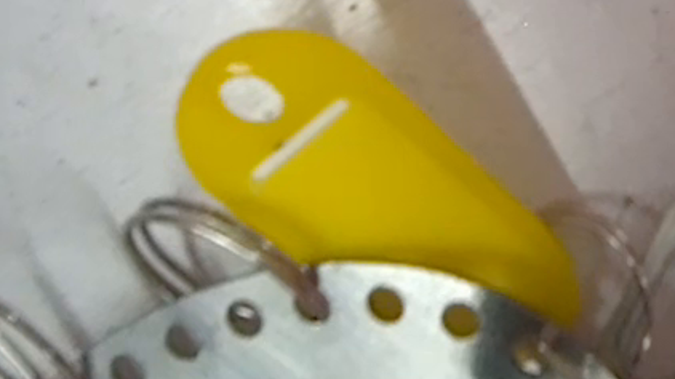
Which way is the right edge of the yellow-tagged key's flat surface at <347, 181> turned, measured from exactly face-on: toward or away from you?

Toward.

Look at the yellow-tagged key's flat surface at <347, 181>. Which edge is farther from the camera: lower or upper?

Lower.

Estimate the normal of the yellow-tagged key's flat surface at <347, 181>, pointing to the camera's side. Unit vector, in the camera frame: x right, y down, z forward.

[-0.25, 0.48, -0.84]

